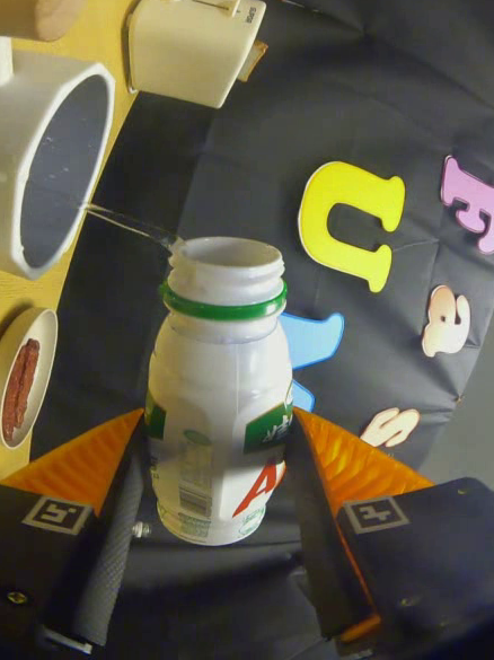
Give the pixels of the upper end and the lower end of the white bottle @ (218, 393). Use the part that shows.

(229, 237) and (207, 545)

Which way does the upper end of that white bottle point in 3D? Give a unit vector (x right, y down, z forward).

[0.07, -0.95, -0.31]

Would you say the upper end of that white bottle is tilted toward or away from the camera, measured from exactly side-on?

toward

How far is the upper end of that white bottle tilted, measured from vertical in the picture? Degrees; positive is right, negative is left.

4

